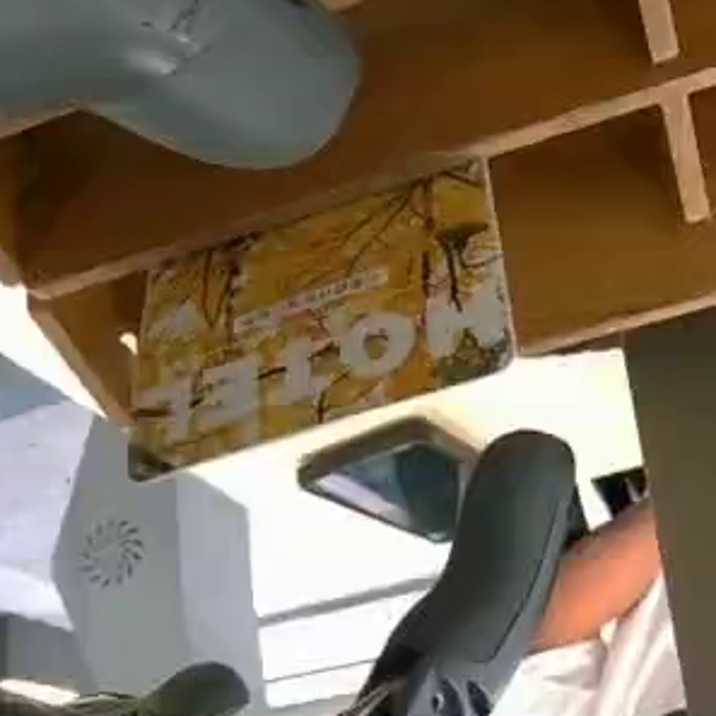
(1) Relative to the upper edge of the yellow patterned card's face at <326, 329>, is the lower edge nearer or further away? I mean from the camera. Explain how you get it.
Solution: Normal (right, down, forward): x=-0.41, y=-0.59, z=-0.69
Result: nearer
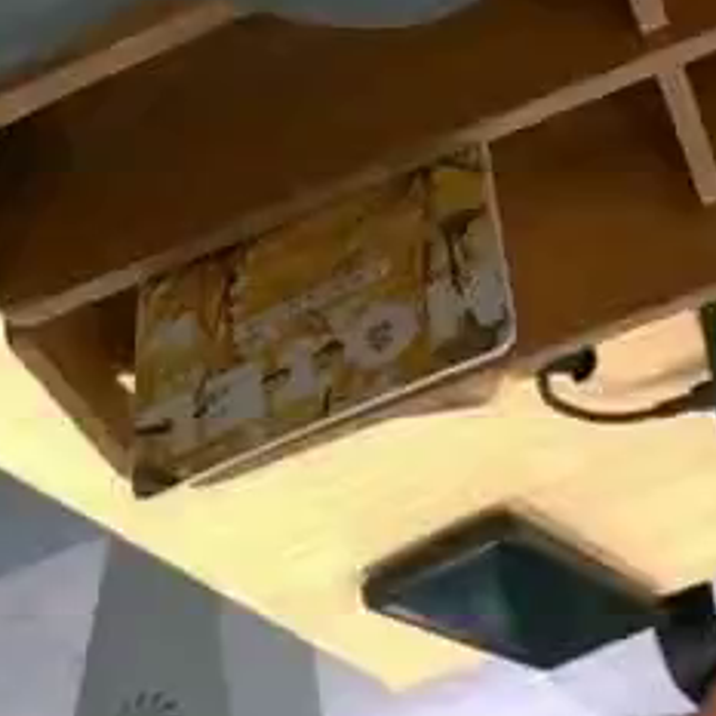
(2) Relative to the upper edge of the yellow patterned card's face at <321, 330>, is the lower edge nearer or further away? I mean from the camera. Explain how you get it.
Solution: Normal (right, down, forward): x=-0.49, y=-0.60, z=-0.63
Result: nearer
